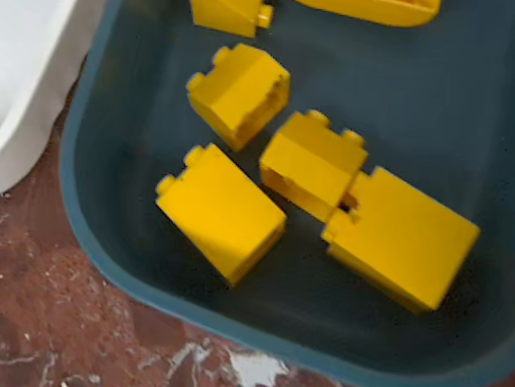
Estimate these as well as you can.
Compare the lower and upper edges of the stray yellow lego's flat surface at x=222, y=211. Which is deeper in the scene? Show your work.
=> Normal (right, down, forward): (-0.01, -0.22, -0.98)
Result: Upper
